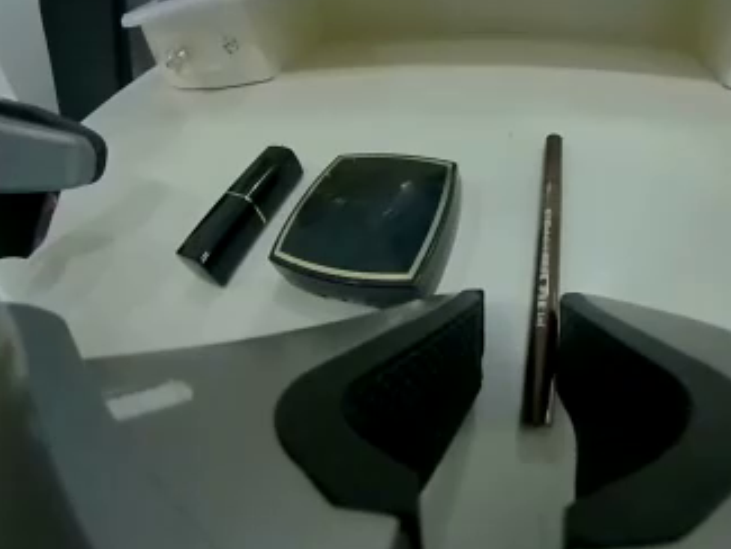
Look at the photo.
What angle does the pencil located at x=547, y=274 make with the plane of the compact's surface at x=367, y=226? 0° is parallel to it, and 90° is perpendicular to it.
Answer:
1°
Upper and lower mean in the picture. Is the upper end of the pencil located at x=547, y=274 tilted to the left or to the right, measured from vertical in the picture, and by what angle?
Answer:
4° to the right
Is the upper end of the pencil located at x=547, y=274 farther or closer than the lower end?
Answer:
Farther
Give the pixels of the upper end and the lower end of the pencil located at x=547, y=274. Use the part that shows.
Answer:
x=554, y=135 and x=536, y=427
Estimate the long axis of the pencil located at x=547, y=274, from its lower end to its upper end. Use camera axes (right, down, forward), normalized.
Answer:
(0.36, -0.86, 0.36)
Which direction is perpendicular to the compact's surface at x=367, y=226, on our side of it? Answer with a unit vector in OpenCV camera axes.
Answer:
(-0.34, -0.50, -0.80)
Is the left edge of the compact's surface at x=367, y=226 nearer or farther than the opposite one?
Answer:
Farther
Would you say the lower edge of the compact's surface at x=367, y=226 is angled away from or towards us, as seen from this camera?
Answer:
Towards us
